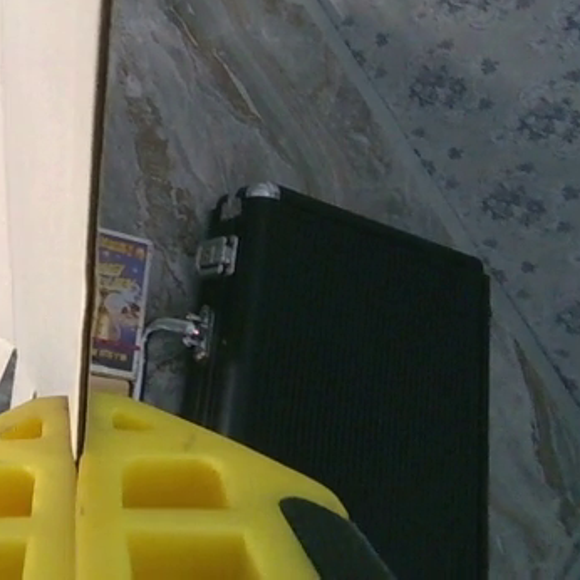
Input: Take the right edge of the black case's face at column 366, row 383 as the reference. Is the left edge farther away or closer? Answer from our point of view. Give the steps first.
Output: Normal (right, down, forward): x=0.62, y=-0.08, z=-0.78
Result: Closer.
